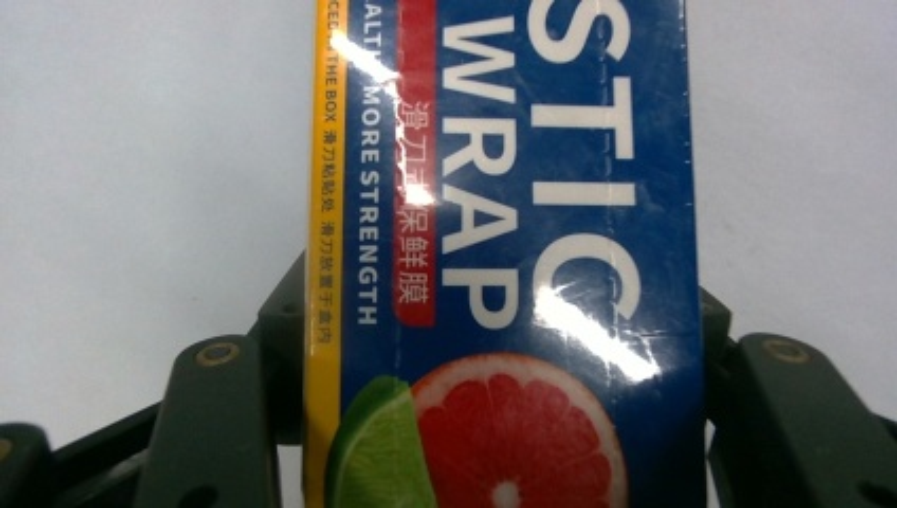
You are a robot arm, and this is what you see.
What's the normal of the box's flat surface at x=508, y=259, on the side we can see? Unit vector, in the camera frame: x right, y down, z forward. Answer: (0.01, -0.02, -1.00)
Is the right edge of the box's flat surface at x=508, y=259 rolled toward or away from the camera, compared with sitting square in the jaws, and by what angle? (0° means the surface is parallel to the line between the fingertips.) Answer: 0°
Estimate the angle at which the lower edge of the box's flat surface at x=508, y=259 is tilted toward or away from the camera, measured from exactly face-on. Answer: 0°
